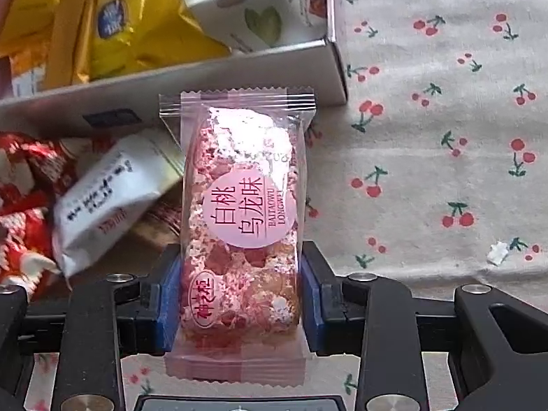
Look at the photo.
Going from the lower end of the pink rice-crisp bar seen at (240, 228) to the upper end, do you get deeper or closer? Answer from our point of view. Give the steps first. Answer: Ends: upper (240, 107); lower (240, 348)
Axis, lower to upper (right, down, forward): x=-0.03, y=-0.90, z=0.43
Result: Deeper
